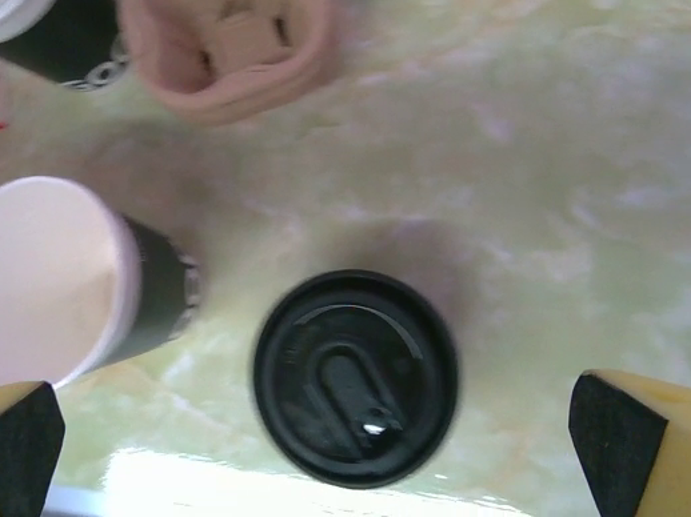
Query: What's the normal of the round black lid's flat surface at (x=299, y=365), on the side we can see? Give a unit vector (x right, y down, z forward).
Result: x=0.00, y=-0.11, z=-0.99
